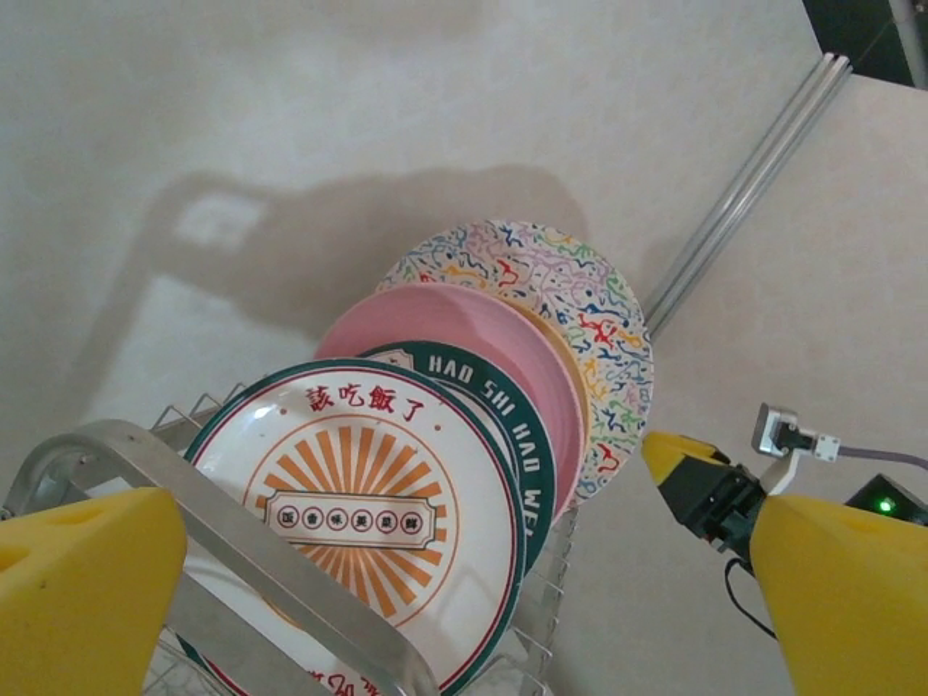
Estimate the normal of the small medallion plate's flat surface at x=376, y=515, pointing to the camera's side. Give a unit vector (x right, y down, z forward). (0.01, -0.15, -0.99)
